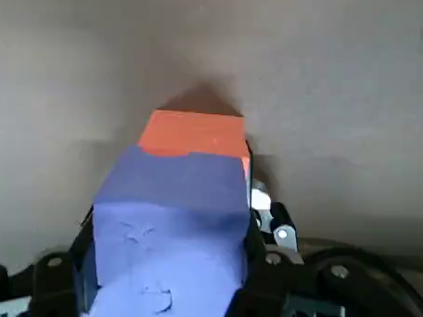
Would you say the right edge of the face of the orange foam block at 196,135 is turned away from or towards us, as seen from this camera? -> Away
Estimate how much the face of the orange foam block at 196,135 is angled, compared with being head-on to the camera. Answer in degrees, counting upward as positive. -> 69
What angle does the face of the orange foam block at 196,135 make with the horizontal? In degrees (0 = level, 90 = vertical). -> 85°
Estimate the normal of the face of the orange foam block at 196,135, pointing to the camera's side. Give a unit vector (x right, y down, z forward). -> [0.10, -0.91, -0.40]
